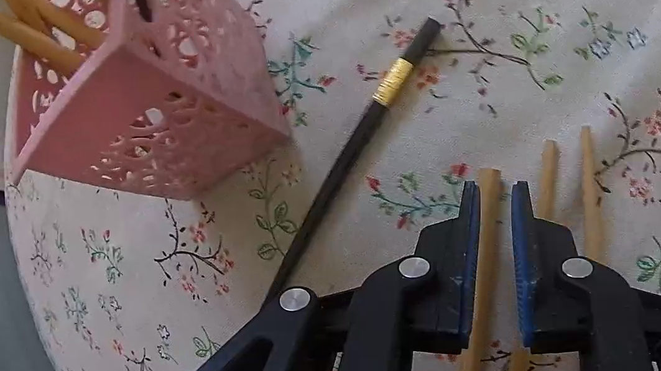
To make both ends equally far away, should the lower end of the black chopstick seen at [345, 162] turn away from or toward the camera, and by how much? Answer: Turn it 9° toward the camera.
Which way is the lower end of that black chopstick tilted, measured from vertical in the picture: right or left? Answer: Left.
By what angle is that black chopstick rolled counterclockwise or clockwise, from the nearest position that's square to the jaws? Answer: 33° clockwise.
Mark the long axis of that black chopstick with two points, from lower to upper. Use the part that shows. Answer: [267, 308] and [435, 20]
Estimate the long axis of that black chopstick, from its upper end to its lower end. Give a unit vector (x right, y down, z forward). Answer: (-0.50, 0.84, 0.20)
